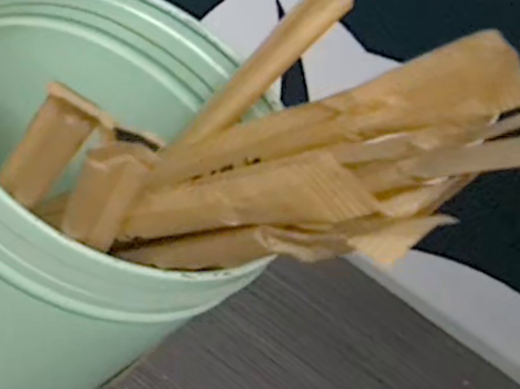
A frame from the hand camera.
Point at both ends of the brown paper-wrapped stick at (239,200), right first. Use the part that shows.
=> (373,179) and (121,218)
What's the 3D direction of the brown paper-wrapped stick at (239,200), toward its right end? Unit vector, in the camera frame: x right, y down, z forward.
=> [0.76, -0.14, -0.63]
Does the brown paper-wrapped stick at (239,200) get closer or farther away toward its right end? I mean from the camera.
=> closer
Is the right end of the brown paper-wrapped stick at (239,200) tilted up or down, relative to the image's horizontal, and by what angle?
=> 9° up
